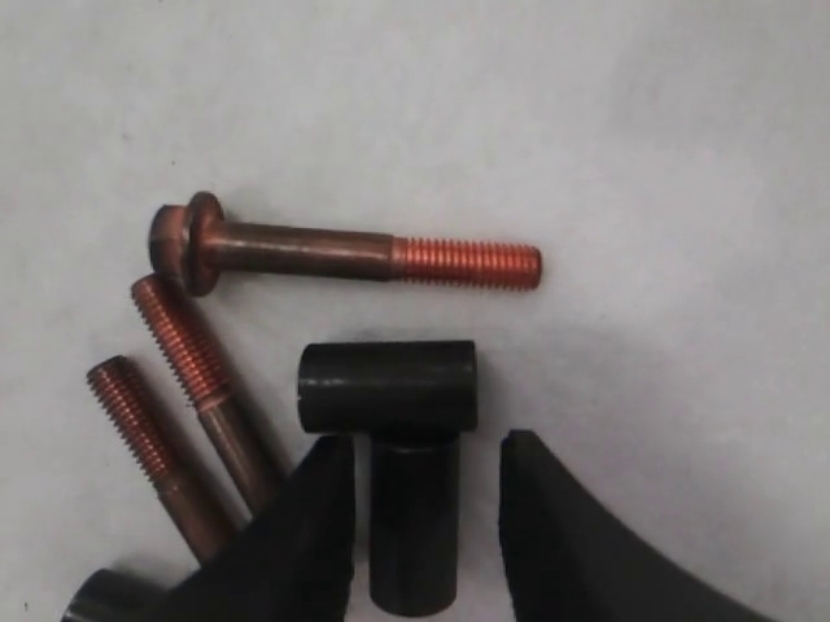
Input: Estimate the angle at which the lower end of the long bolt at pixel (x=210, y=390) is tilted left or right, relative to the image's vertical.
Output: 28° right
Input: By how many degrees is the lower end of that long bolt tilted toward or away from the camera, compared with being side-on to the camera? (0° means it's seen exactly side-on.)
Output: 2° away from the camera
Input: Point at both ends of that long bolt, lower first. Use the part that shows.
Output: (x=270, y=505) and (x=149, y=275)
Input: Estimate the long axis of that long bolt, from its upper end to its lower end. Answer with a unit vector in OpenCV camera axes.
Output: x=0.46, y=0.89, z=0.06
